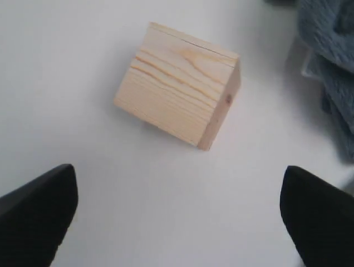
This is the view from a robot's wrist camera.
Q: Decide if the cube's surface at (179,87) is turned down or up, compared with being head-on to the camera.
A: up
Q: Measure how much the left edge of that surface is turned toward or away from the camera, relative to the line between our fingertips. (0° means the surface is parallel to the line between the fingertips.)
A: 14 degrees away from the camera
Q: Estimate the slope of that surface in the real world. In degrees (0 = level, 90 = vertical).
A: 1 degree
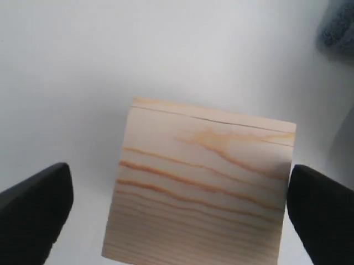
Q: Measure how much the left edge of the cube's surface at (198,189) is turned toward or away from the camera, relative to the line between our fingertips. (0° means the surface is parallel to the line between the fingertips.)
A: 8 degrees away from the camera
